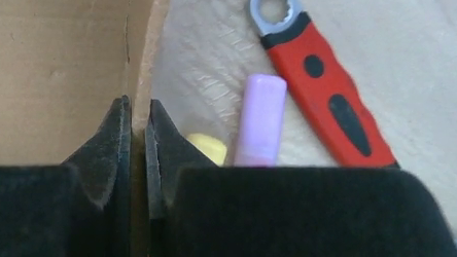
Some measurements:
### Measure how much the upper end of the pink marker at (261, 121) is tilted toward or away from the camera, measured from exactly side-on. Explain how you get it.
Ends: upper (265, 74); lower (256, 170)
Axis, lower to upper (right, down, forward): [0.12, -0.99, -0.07]
Result: 3° toward the camera

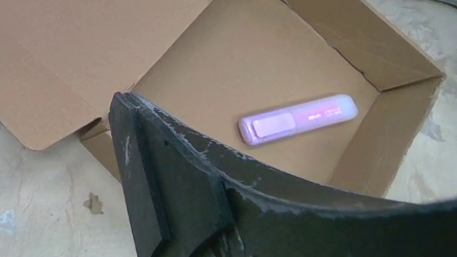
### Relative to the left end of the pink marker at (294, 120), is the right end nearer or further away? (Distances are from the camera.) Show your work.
Ends: right (354, 104); left (240, 133)
Axis, left to right (right, down, forward): [0.77, -0.23, 0.59]
Result: Further away

